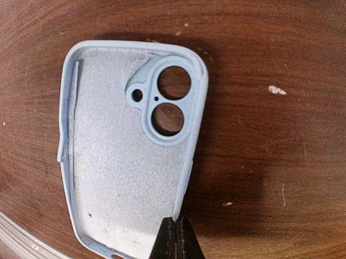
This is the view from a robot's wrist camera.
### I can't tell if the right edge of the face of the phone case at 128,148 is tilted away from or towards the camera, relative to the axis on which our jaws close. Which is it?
towards

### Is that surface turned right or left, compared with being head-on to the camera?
left

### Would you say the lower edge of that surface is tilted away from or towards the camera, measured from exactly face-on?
away

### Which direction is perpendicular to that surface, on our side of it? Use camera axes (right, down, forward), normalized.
(-0.20, 0.21, -0.96)

